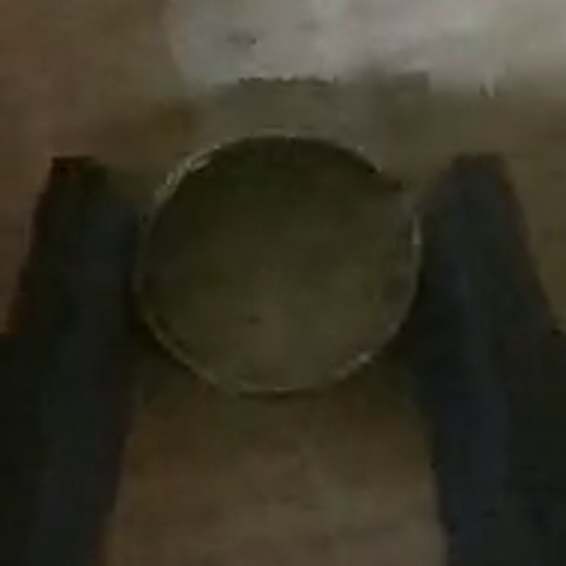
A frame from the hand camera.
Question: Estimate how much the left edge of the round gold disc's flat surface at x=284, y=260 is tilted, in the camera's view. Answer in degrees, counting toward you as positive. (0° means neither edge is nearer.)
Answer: 3

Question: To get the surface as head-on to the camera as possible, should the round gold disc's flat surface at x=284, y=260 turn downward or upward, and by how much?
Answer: turn it 2° up

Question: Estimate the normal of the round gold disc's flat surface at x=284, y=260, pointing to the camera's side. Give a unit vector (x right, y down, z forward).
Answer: (0.06, 0.04, -1.00)

